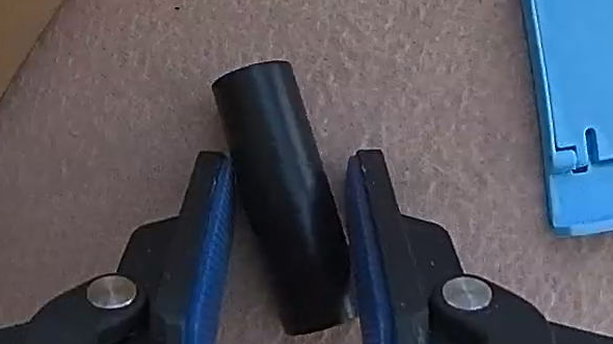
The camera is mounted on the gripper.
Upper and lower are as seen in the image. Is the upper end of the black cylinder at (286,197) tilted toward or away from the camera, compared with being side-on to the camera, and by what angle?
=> 2 degrees toward
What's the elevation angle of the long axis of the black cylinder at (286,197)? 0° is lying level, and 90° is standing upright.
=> 5 degrees
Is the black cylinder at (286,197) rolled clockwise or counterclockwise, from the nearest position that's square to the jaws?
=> counterclockwise
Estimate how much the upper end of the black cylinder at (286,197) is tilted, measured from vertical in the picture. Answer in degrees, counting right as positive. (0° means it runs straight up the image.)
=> -16
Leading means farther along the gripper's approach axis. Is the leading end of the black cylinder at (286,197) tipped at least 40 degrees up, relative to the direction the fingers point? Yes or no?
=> yes
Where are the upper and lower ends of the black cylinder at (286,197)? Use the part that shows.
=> (249,65) and (325,328)
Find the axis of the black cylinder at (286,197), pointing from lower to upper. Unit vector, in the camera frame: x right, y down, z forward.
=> (-0.28, -0.96, 0.00)
